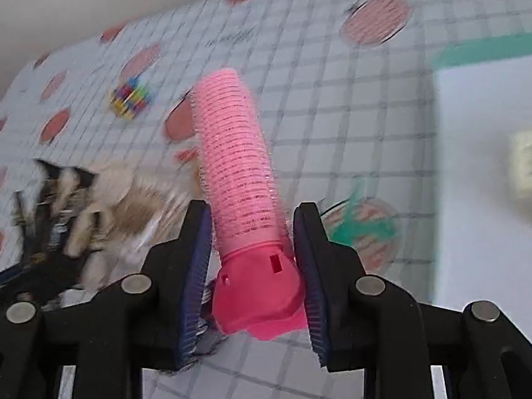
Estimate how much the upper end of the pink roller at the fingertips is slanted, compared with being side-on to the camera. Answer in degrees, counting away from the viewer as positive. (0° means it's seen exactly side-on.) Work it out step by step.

Ends: upper (217, 70); lower (269, 339)
Axis, lower to upper (right, down, forward): (-0.20, -0.87, 0.45)
Result: 31

